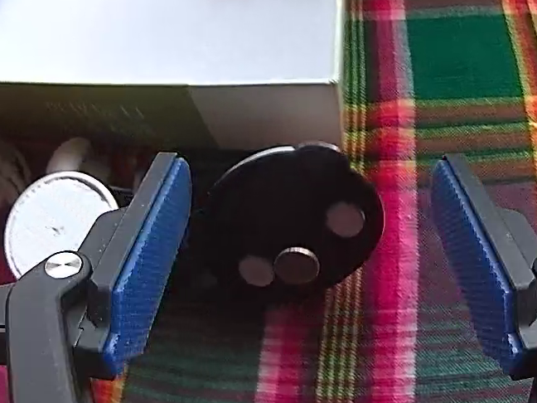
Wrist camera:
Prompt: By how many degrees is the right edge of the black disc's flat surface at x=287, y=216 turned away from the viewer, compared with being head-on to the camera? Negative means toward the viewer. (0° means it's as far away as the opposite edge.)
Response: -2

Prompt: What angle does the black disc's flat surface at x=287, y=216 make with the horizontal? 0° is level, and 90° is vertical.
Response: 45°

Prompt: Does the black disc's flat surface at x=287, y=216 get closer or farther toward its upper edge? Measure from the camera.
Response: closer

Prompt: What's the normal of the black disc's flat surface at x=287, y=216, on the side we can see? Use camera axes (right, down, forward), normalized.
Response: x=-0.07, y=0.39, z=-0.92

